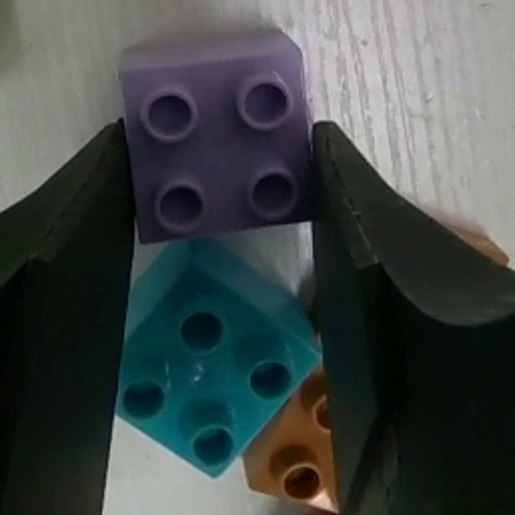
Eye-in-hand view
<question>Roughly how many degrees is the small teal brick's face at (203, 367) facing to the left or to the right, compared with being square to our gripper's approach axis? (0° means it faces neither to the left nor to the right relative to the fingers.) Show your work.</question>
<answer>Normal (right, down, forward): x=0.14, y=0.37, z=-0.92
Fingers: x=-0.01, y=-0.91, z=0.42
Result: Right by 11°.</answer>
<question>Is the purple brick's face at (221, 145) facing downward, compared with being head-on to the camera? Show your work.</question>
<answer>Normal (right, down, forward): x=0.10, y=0.34, z=-0.94
Result: Yes.</answer>
